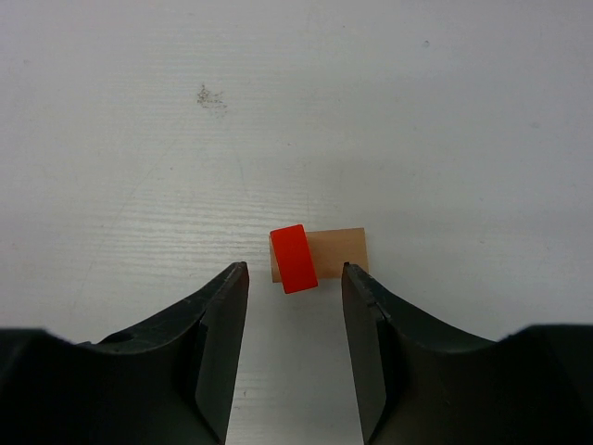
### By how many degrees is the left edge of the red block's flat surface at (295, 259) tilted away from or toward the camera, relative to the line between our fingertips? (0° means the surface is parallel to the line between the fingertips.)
3 deg toward

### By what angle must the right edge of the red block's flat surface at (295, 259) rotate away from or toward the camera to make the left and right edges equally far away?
turn it 2 deg toward the camera

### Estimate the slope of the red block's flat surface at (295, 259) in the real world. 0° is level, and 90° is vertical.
0 deg

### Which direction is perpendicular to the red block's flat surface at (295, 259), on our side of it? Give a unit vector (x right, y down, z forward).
(0.04, -0.12, -0.99)

